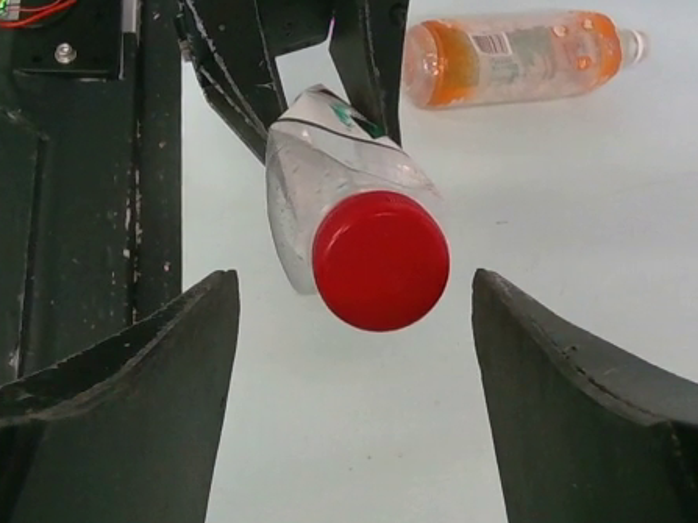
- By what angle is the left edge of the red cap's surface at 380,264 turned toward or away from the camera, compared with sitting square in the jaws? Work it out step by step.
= Normal (right, down, forward): x=0.10, y=0.24, z=-0.97
Line between the fingertips: x=1.00, y=-0.01, z=-0.02
Result: 7 degrees toward the camera
